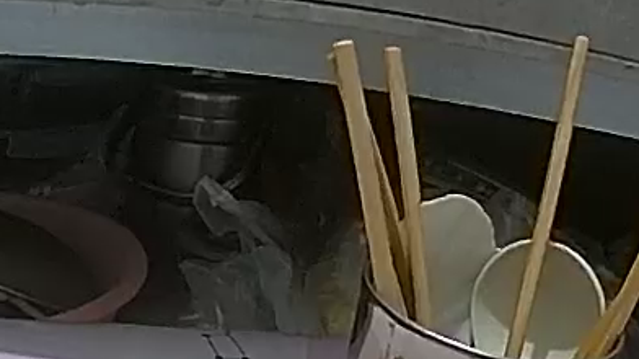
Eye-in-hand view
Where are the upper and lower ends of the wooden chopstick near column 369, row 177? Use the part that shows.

column 341, row 40 and column 393, row 315

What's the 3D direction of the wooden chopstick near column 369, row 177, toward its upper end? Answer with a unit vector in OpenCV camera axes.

[-0.18, -0.97, -0.16]

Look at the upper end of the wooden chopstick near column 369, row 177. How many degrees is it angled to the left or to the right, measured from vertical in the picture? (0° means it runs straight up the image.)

11° to the left

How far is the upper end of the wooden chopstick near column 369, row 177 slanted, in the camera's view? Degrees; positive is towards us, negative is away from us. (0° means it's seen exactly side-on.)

10

